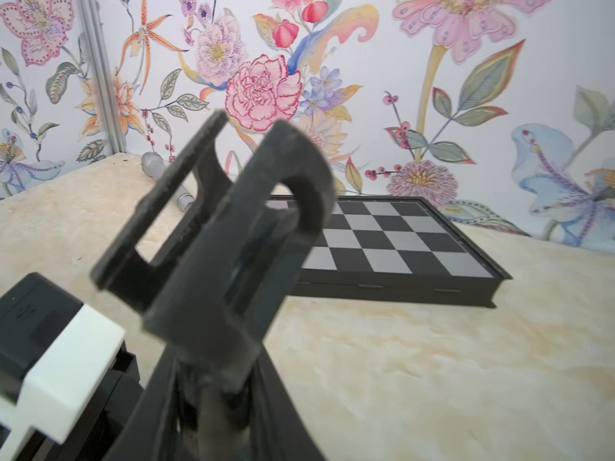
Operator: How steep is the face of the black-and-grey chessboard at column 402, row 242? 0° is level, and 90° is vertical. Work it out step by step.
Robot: Normal (right, down, forward): [0.14, -0.82, -0.56]
Up: [0.12, -0.82, -0.55]
Result: 1°
